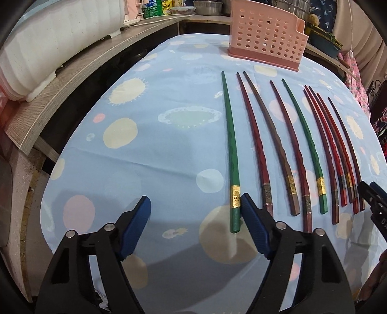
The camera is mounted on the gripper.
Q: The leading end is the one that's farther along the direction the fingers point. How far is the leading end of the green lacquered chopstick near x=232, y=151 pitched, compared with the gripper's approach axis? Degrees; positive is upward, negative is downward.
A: 45
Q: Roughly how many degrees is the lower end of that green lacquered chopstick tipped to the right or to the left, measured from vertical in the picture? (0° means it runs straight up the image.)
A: To the right by 5°
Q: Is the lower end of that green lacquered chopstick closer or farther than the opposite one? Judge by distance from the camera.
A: Closer
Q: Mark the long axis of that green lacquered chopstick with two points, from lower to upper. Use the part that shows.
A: x=235, y=232 and x=222, y=71
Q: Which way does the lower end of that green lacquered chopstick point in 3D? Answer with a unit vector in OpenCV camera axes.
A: (-0.07, 0.87, -0.50)
